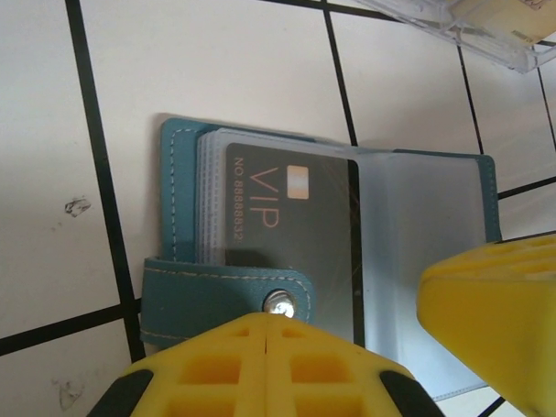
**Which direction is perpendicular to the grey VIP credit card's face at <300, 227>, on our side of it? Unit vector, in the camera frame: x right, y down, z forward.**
x=0.52, y=-0.11, z=-0.85

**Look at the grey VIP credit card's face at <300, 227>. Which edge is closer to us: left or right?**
The left edge

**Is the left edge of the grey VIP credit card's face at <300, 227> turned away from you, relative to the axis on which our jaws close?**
Nope

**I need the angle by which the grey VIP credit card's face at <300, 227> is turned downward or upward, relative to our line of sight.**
4° upward

